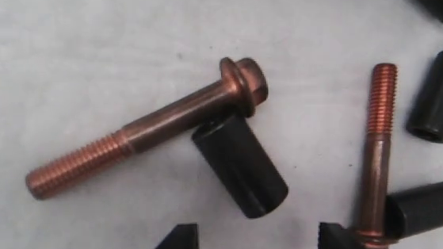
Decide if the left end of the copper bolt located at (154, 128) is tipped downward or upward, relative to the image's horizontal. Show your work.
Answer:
Ends: left (30, 190); right (263, 74)
Result: down
